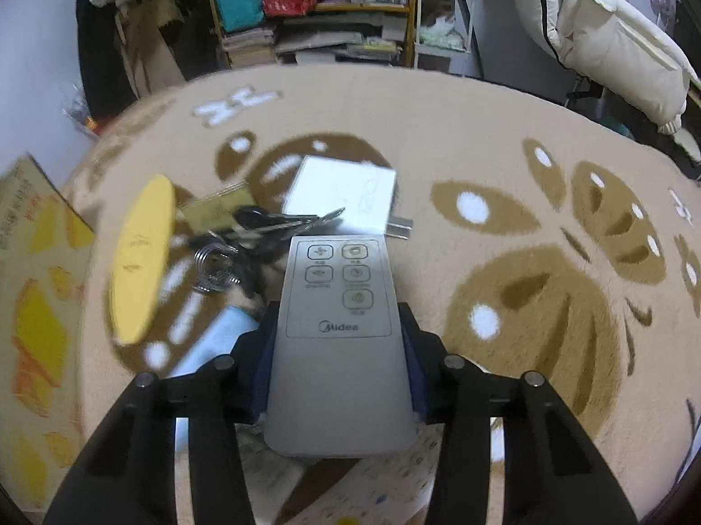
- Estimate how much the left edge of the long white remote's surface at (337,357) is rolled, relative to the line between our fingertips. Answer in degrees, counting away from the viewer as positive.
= 4
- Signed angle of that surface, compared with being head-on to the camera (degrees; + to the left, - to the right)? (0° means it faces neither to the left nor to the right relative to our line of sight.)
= 5
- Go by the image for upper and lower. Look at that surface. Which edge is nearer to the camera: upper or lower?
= Lower
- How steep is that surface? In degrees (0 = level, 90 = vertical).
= 16 degrees
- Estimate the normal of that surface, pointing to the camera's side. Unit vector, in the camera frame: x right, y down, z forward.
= (-0.04, -0.69, -0.73)
